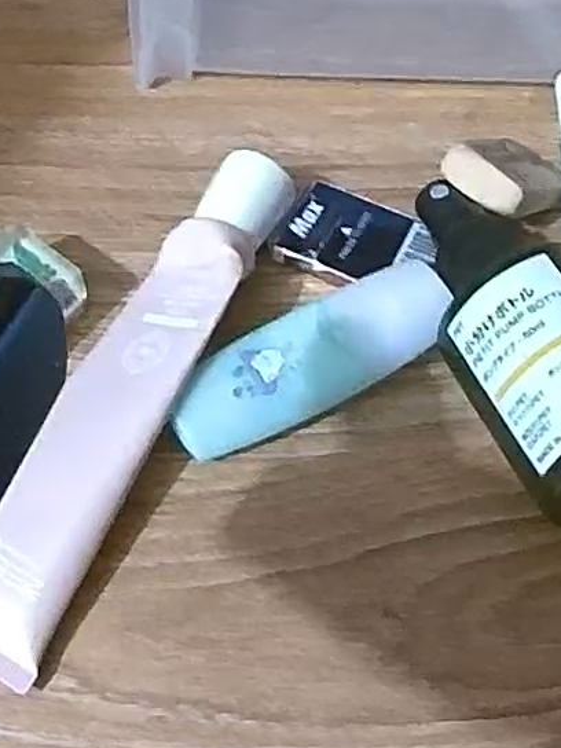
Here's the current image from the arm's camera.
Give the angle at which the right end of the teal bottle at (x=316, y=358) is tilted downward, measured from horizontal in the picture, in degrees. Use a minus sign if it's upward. -30
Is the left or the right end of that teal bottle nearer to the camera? the left end
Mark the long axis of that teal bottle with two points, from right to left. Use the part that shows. (x=456, y=275) and (x=173, y=436)
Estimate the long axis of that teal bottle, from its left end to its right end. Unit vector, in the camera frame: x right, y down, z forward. x=0.85, y=-0.49, z=0.18
